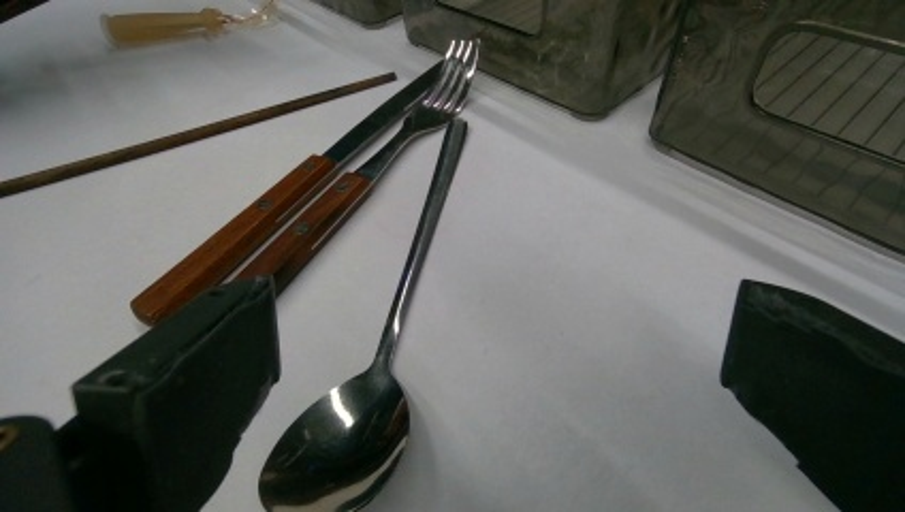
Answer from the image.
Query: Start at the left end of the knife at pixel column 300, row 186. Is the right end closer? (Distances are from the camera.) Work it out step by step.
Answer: Ends: right column 443, row 66; left column 142, row 321
Axis, left to right (right, down, forward): x=0.50, y=-0.66, z=0.56
Result: no
